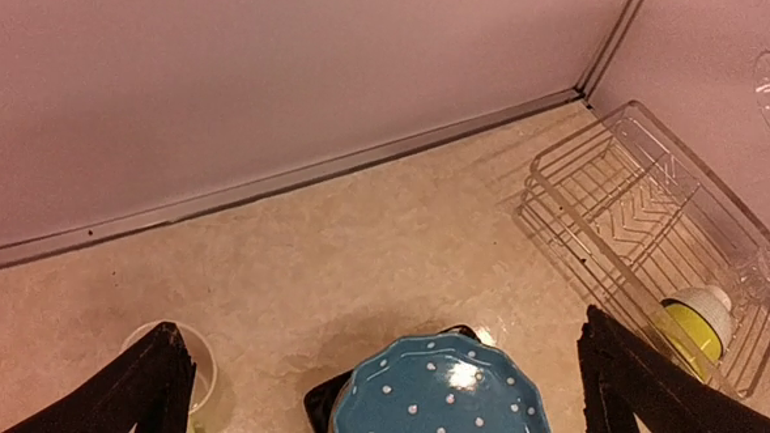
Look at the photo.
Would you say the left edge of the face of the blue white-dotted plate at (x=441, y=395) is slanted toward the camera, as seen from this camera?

Yes.

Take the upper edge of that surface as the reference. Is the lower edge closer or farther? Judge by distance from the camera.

Closer.

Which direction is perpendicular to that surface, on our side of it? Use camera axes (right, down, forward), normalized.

[0.22, -0.57, -0.79]

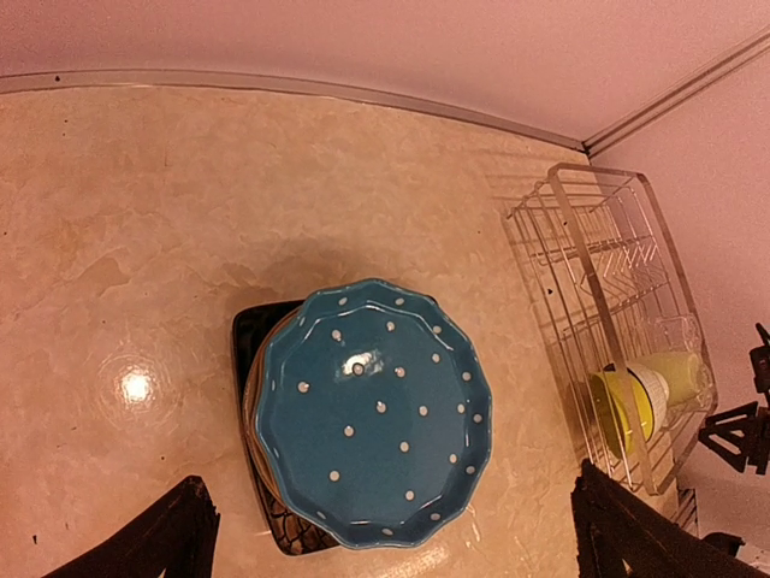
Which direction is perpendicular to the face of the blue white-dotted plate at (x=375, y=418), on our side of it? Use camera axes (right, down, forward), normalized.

[0.53, -0.32, -0.78]

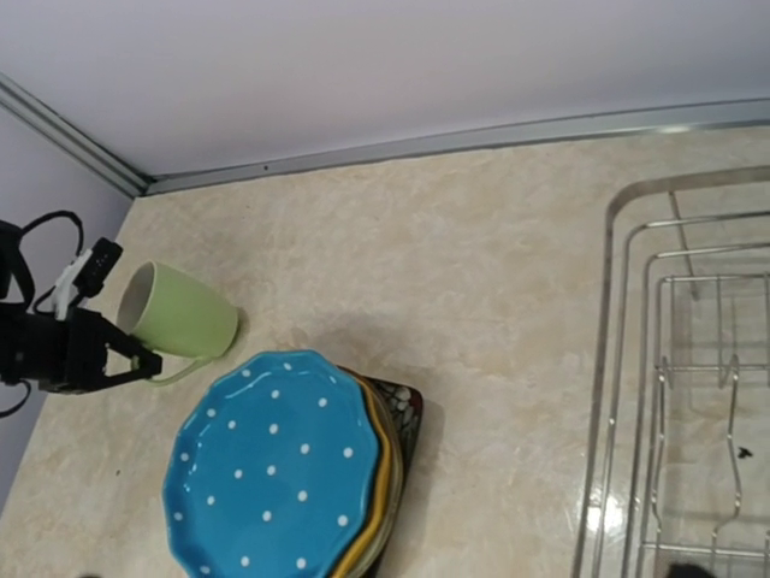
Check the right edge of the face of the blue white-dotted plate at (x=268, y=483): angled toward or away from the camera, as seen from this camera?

Toward.

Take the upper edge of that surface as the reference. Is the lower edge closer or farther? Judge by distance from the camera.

Closer.

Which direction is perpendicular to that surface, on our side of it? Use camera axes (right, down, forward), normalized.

[-0.47, -0.46, -0.75]

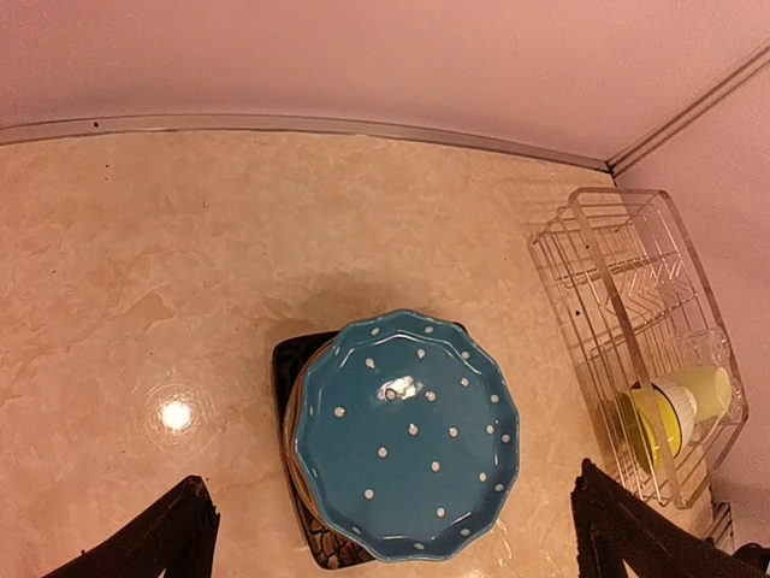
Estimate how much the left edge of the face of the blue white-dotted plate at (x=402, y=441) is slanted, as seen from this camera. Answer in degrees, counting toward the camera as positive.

29

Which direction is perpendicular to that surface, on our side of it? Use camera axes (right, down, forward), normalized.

[0.45, -0.39, -0.80]

